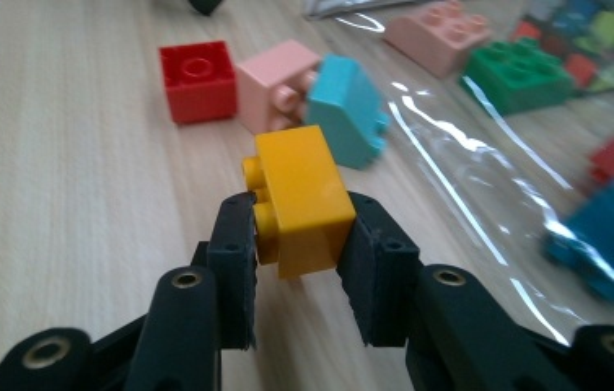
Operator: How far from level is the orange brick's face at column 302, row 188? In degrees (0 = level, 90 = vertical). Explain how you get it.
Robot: Normal (right, down, forward): [0.08, -0.51, -0.86]
Up: [0.11, -0.57, -0.81]
Result: 5 deg
